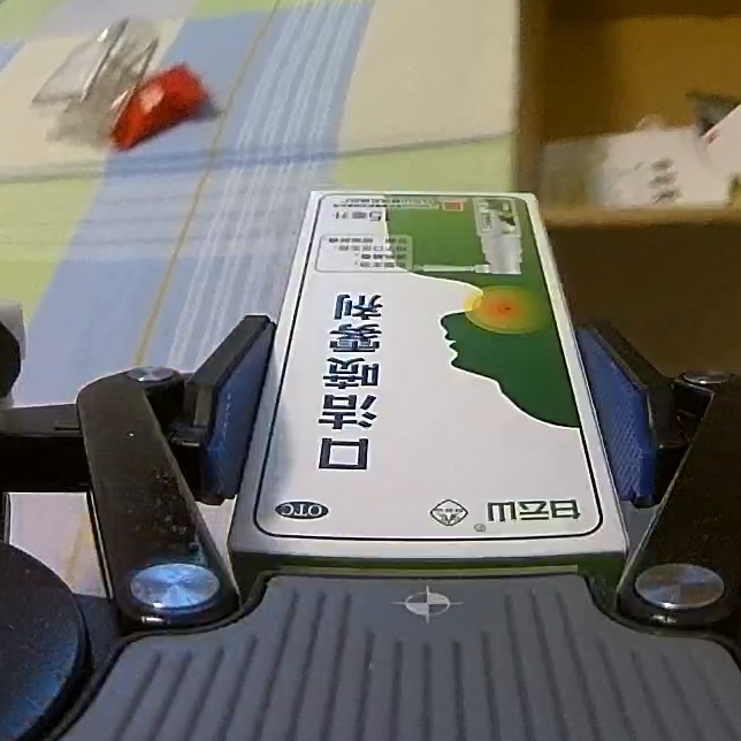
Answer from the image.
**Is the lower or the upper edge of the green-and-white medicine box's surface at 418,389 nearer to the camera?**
lower

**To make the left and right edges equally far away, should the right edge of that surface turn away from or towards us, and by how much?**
0°

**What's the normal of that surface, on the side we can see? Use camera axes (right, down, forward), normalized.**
(-0.03, -0.73, -0.68)

